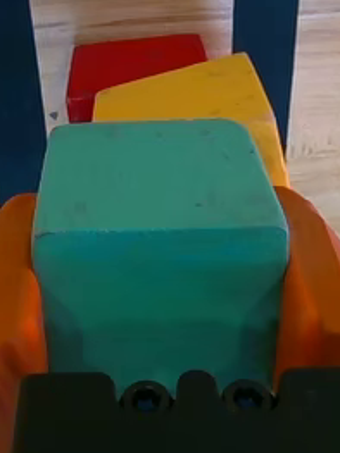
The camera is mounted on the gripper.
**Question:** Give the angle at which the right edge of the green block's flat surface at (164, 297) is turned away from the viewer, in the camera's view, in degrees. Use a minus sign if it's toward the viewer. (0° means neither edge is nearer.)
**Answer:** 5

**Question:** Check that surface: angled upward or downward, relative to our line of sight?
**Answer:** Down

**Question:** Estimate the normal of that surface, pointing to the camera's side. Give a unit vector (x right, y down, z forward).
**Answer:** (0.07, 0.52, -0.85)

